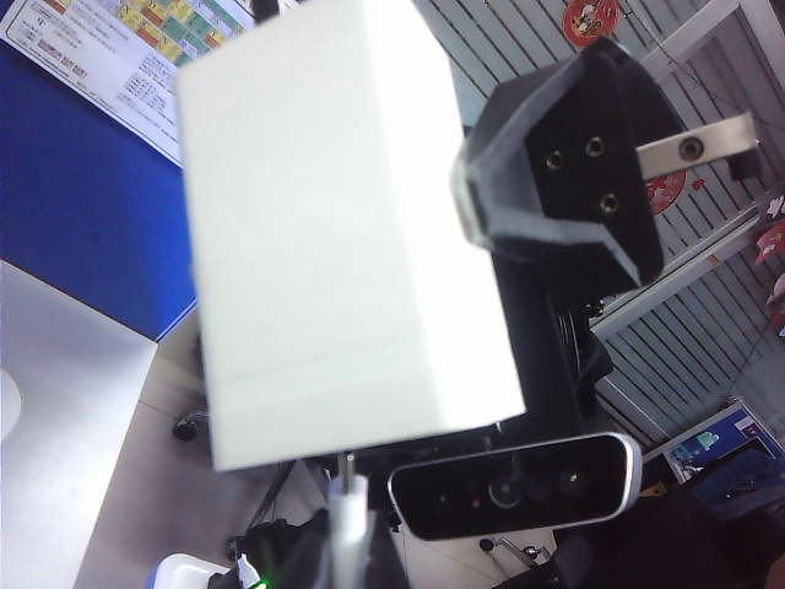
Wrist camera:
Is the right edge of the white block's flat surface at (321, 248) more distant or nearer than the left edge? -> Nearer.
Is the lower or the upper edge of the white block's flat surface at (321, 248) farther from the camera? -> The upper edge.
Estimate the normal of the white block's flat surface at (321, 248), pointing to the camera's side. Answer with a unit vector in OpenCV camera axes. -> x=-0.38, y=-0.13, z=-0.91
